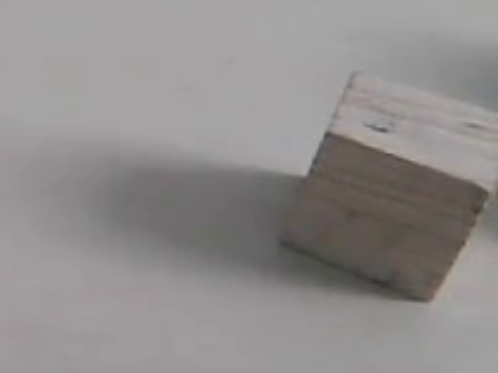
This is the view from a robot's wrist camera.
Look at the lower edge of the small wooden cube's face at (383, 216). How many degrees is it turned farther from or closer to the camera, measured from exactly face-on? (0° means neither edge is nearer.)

Farther by 29°.

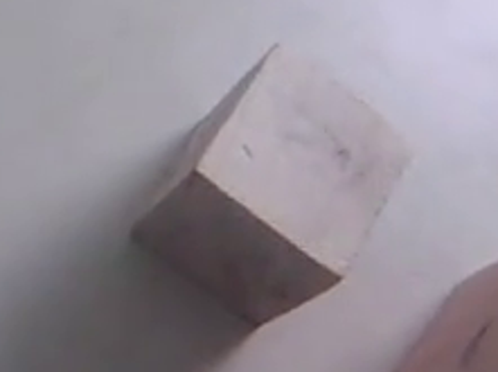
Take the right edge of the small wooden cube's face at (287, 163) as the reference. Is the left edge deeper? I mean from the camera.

No.

